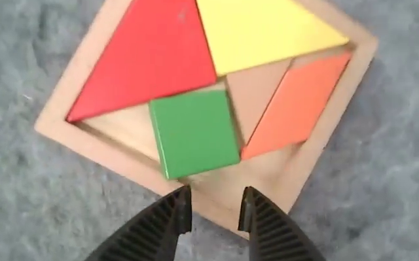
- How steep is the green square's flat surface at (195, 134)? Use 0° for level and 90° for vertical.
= 4 degrees
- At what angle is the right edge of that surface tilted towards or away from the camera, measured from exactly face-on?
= Away from the camera by 7 degrees
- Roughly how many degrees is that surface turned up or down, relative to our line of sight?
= Up by 3 degrees
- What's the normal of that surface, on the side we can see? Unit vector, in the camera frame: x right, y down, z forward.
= [0.17, -0.06, -0.98]
